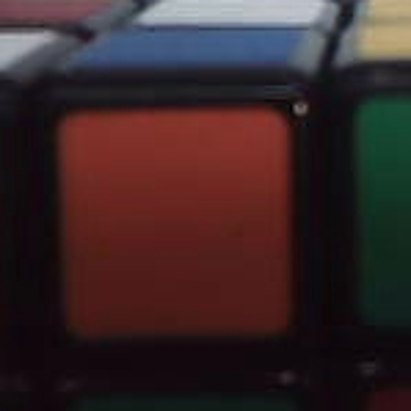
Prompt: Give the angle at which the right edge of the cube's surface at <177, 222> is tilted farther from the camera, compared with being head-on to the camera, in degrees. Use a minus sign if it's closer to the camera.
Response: -8

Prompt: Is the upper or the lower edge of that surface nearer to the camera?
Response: upper

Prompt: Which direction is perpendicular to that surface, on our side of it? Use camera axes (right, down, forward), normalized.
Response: (-0.11, 0.31, -0.94)

